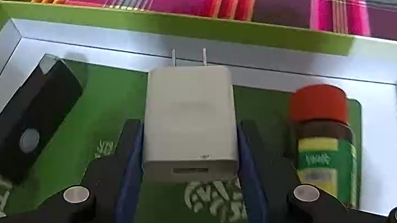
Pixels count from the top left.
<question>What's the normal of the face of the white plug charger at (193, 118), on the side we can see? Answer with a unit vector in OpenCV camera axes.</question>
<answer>x=-0.02, y=-0.46, z=-0.89</answer>
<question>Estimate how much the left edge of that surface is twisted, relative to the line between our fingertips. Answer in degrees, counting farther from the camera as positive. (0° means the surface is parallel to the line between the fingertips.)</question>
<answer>3</answer>
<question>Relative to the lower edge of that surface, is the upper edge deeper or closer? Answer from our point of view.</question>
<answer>Deeper.</answer>
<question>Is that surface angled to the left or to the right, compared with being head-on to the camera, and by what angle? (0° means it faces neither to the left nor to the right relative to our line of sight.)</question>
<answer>To the left by 2°.</answer>
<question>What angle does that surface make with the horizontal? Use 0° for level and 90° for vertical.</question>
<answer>3°.</answer>
